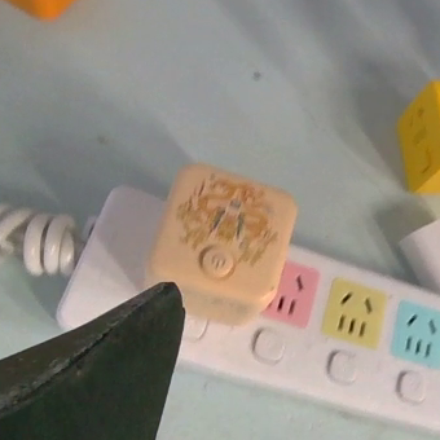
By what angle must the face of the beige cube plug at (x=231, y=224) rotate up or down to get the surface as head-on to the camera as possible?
turn it down by 20°
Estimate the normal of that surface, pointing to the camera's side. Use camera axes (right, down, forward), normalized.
x=0.14, y=-0.34, z=-0.93
